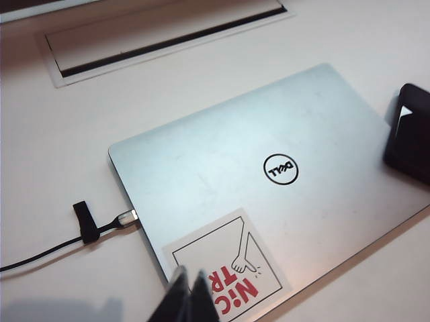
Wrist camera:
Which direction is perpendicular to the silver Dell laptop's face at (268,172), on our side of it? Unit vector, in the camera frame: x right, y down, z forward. (0.07, -0.49, -0.87)
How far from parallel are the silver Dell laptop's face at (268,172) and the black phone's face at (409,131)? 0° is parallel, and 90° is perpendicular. 8°.
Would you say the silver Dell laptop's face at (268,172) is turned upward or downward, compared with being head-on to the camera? Up.
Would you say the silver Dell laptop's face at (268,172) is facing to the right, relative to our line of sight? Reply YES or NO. YES
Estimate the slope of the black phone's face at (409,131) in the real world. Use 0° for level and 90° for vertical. 8°.
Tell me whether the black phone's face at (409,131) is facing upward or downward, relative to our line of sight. Up.
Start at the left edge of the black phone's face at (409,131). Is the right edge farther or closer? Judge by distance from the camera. Farther.
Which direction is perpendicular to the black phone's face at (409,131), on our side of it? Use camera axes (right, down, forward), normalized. (0.19, -0.55, -0.81)
